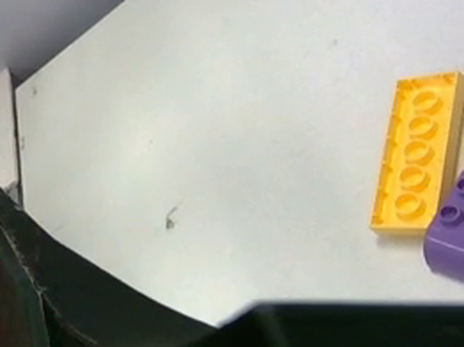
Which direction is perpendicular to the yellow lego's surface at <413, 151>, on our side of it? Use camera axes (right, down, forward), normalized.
(-0.57, -0.47, -0.67)

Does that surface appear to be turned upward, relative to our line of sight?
yep

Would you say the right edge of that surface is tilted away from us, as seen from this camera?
nope

